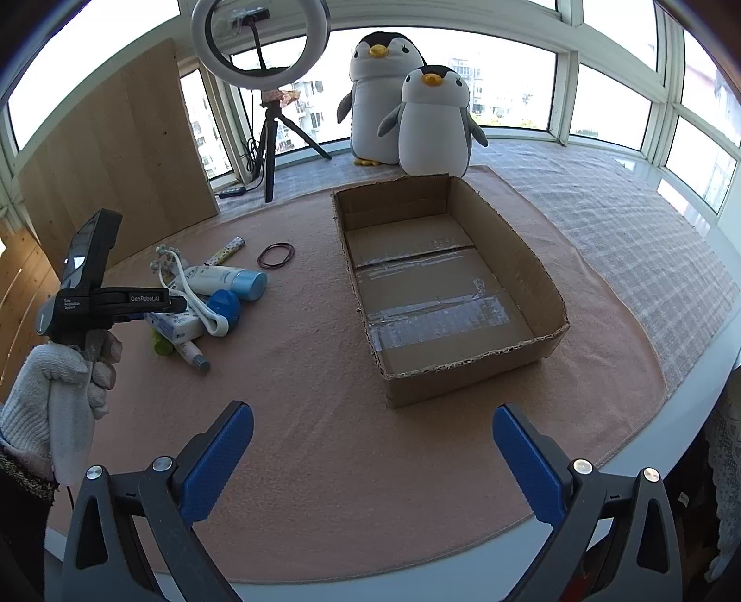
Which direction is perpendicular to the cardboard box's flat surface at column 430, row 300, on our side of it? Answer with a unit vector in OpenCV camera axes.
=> [-0.11, -0.63, -0.77]
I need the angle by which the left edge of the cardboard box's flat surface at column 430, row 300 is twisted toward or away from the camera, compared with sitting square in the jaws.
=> 7° away.
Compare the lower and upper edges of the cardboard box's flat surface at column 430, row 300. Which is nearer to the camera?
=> Lower.
